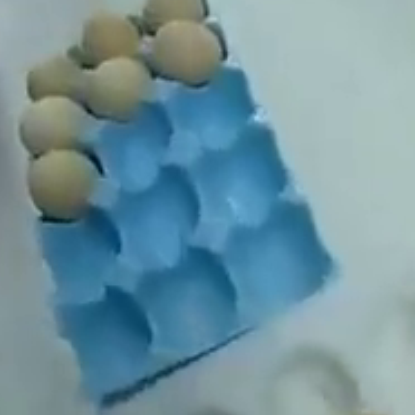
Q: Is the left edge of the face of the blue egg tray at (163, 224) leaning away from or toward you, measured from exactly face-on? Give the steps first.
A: Normal (right, down, forward): [-0.29, -0.40, -0.87]
Result: away
